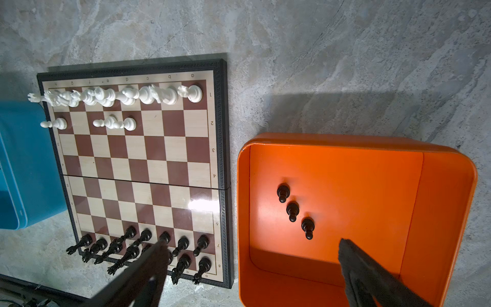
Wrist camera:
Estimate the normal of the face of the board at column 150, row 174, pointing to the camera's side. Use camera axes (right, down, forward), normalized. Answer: x=-0.25, y=0.21, z=-0.95
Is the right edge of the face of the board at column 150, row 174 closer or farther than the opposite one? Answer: Closer.
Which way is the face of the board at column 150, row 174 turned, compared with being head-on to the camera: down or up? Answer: Down.
